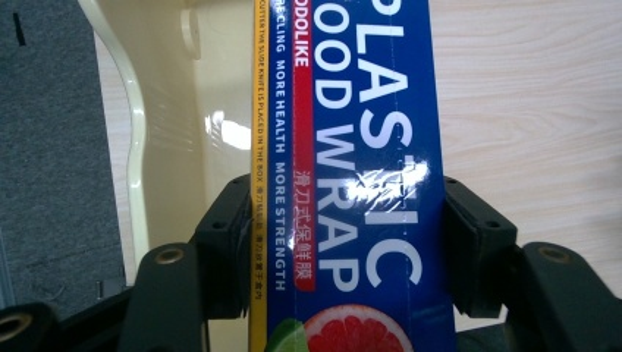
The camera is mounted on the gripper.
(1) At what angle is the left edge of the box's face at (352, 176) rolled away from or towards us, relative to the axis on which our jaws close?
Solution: 4° towards
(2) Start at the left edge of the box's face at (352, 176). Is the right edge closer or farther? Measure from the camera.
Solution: farther
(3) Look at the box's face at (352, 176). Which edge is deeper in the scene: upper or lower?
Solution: upper
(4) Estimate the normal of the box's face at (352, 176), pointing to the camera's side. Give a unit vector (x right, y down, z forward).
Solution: (0.07, -0.20, -0.98)
